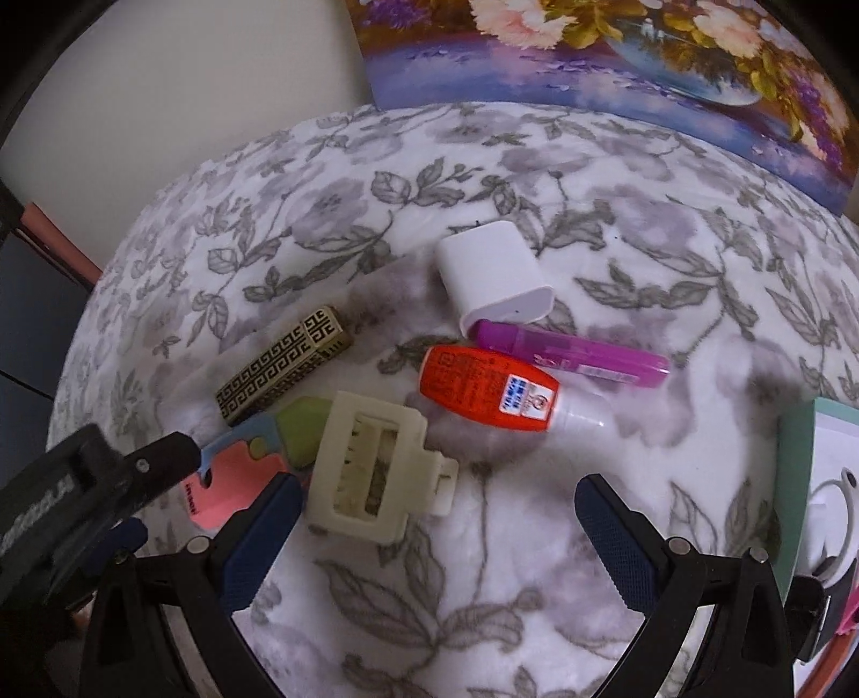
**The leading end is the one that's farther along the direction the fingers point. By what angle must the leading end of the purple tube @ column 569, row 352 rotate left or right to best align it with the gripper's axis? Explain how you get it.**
Ends: left column 468, row 331; right column 668, row 377
Axis, right to left (right, down, forward): [-0.95, -0.19, 0.25]
Fingers: [0.02, -0.17, 0.99]
Result: turn it 75 deg right

